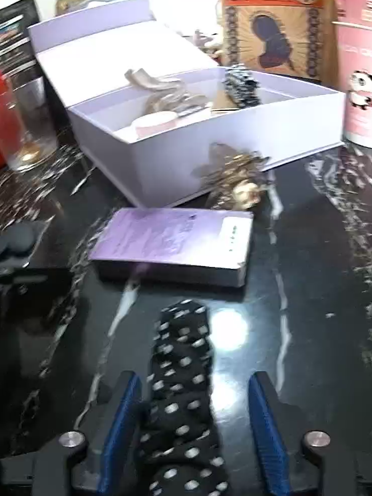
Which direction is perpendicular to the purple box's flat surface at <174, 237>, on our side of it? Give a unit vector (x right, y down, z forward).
(-0.15, -0.73, -0.66)

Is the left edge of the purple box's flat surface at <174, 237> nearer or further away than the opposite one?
further away

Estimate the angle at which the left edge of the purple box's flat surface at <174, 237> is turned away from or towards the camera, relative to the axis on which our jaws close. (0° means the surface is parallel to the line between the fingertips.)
away from the camera by 8 degrees

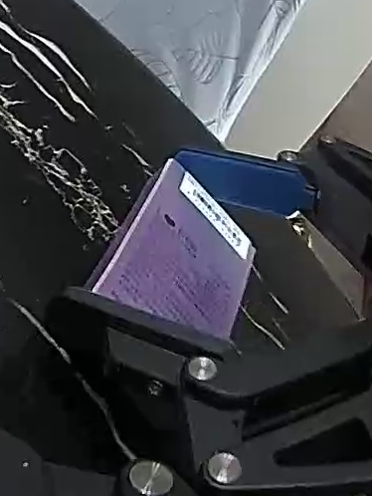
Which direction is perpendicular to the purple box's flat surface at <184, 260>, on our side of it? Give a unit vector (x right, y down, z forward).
(0.68, -0.50, -0.53)

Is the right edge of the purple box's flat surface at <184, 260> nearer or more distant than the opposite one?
more distant

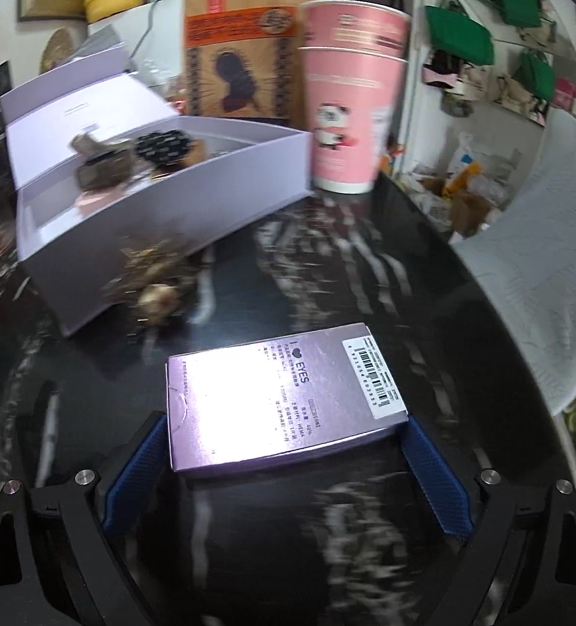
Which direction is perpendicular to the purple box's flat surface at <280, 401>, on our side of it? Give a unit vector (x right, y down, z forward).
(0.01, -0.65, -0.76)

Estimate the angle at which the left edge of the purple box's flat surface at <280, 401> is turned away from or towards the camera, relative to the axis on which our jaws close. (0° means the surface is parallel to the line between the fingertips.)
0 degrees

